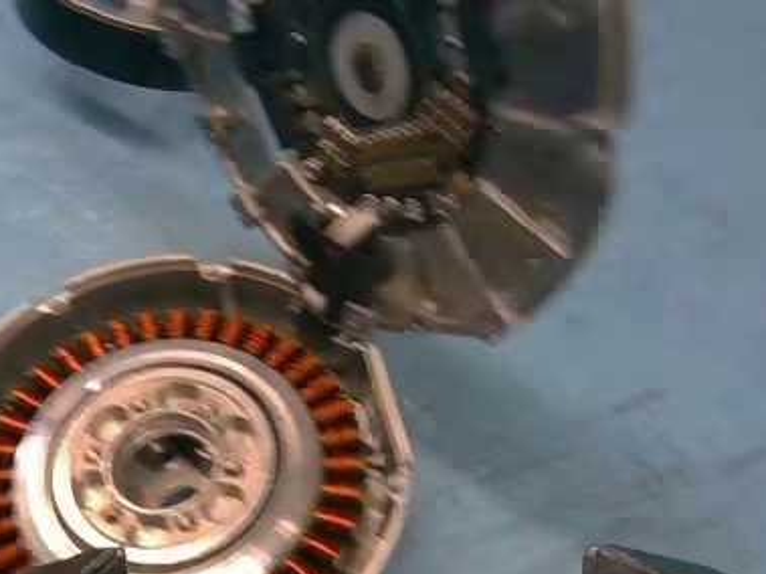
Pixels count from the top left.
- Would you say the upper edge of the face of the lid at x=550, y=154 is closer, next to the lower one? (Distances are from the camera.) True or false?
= True.
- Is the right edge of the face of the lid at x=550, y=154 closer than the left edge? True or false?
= True.
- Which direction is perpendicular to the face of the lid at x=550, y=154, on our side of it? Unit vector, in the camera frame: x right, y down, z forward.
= (-0.75, 0.34, -0.56)
